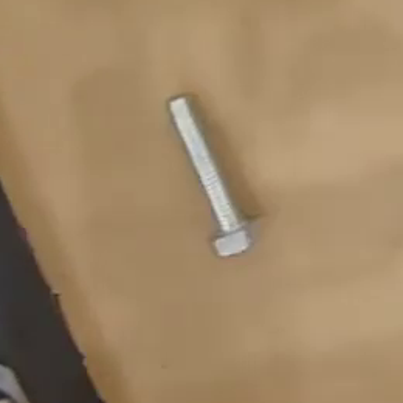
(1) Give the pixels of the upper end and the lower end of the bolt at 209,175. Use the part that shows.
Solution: 175,96 and 242,252
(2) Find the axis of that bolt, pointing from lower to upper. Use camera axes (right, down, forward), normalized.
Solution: [-0.39, -0.91, -0.13]
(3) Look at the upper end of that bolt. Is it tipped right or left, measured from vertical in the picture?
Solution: left
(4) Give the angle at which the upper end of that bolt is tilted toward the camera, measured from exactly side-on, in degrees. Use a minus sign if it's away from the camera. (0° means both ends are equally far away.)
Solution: 6
